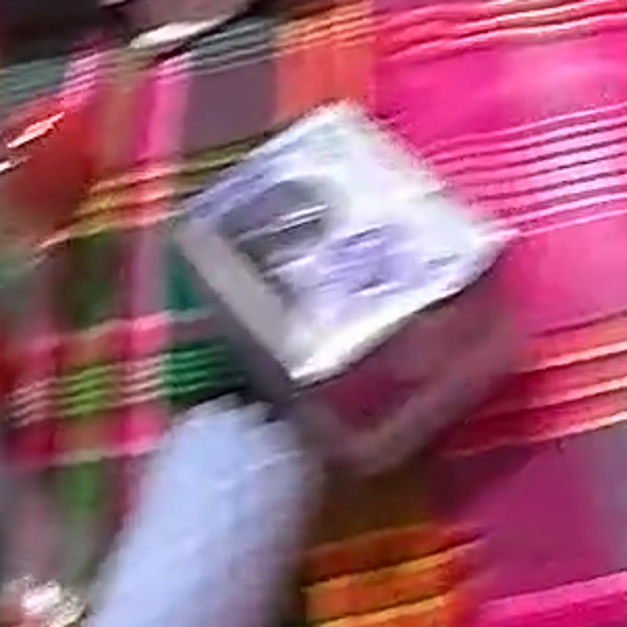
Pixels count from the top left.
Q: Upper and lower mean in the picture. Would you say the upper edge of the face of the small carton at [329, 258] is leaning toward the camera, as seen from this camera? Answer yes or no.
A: no
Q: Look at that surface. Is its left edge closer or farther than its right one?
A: farther
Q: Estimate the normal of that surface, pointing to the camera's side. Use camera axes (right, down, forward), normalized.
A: [-0.26, -0.67, -0.69]
